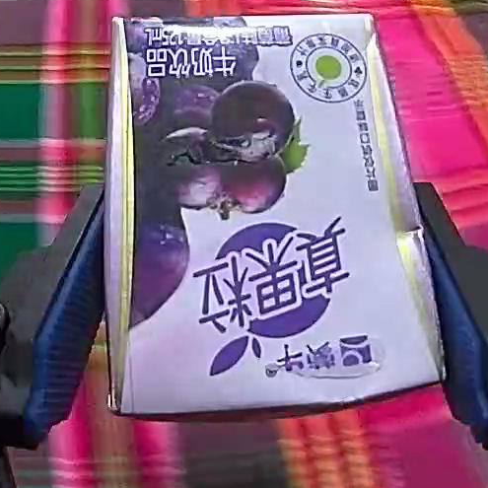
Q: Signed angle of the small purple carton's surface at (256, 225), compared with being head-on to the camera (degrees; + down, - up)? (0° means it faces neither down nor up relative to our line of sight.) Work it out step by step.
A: Normal (right, down, forward): x=0.04, y=-0.21, z=-0.98
Result: -14
